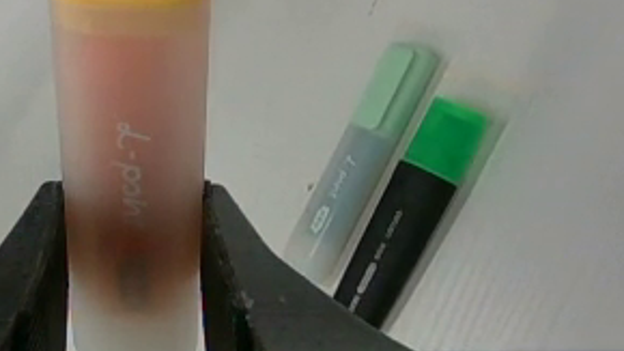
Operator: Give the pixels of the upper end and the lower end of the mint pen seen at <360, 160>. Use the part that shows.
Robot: <417, 44> and <303, 274>
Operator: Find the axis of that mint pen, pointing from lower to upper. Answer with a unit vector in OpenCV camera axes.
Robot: [0.45, -0.89, 0.03]
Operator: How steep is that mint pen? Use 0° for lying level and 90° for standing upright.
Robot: 2 degrees.
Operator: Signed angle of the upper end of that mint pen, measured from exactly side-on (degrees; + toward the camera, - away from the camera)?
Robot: -4
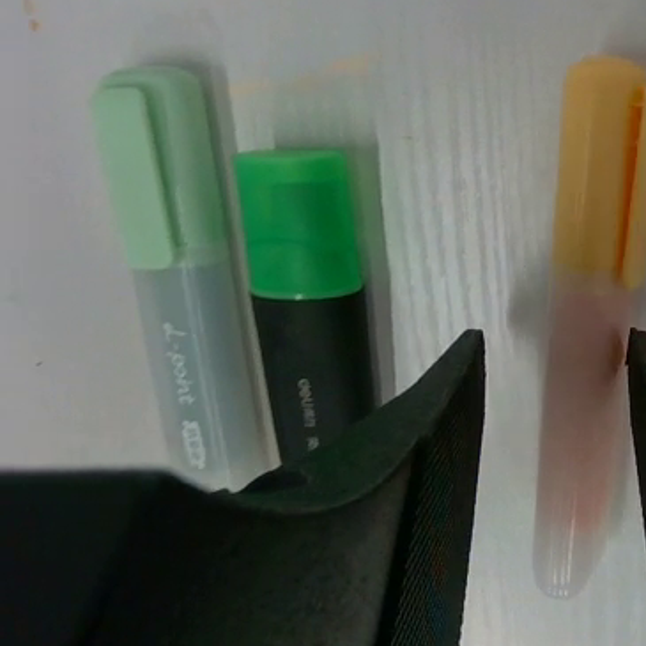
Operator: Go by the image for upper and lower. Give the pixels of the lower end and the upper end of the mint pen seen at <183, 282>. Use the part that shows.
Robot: <225, 492> and <142, 66>
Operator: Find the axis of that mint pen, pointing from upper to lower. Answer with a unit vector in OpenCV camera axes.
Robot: [0.14, 0.94, 0.32]
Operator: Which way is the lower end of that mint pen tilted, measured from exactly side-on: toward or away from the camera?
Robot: Away.
